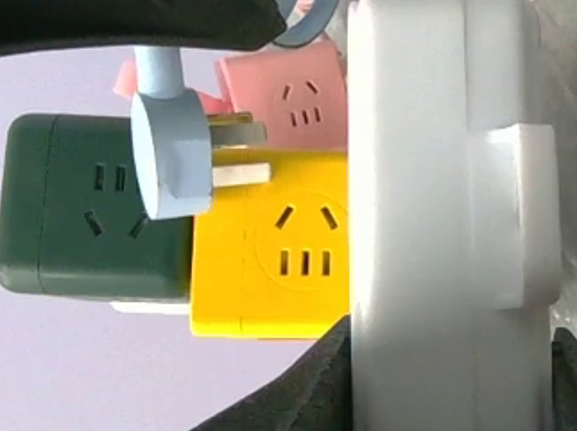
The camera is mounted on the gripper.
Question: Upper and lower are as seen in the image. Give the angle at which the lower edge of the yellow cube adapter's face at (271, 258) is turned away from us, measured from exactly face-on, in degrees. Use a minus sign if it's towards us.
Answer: -5

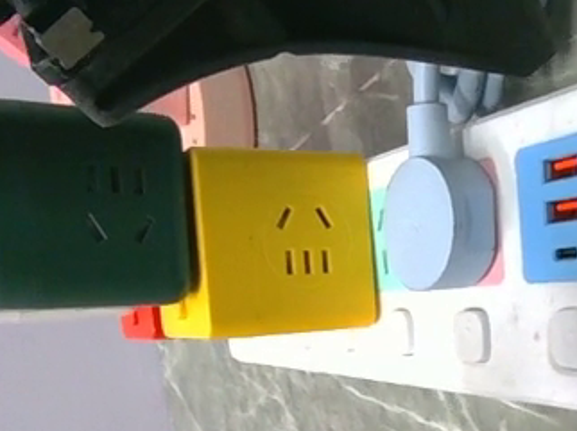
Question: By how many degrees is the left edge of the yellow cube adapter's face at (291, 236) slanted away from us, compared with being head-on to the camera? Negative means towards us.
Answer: -28

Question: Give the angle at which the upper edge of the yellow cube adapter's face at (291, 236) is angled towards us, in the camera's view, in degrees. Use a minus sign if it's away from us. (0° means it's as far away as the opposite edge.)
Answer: -3

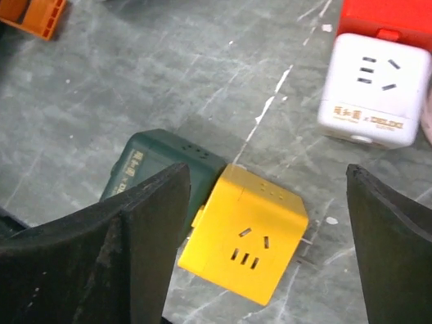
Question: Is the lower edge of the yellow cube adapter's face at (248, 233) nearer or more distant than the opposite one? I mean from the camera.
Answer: more distant

